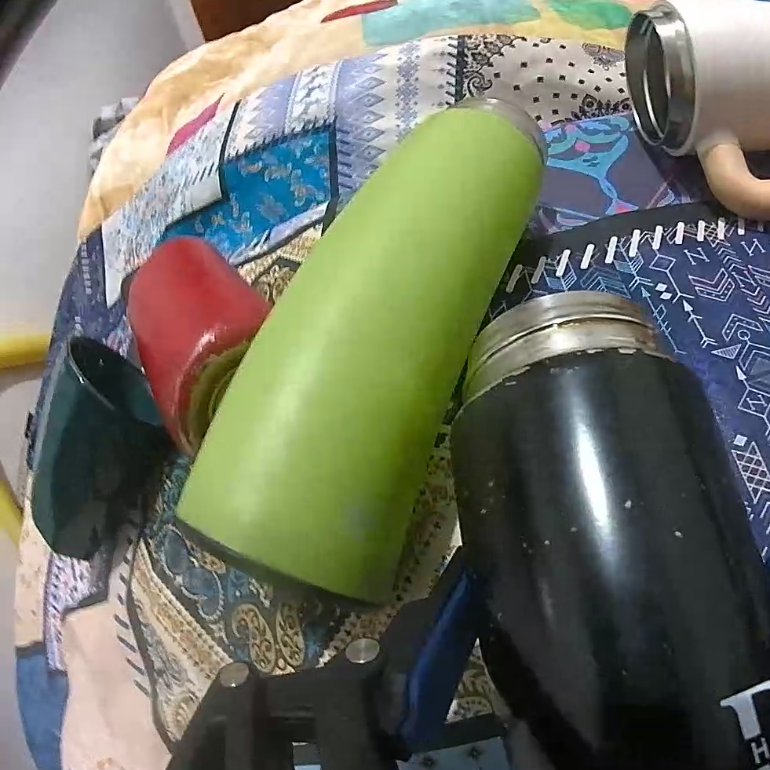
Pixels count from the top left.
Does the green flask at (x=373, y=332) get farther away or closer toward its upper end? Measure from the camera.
farther away

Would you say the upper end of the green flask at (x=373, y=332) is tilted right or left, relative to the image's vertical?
right

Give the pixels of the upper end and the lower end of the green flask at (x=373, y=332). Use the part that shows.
(x=513, y=105) and (x=284, y=584)

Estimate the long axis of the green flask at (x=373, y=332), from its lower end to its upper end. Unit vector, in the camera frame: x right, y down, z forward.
[0.36, -0.86, 0.37]

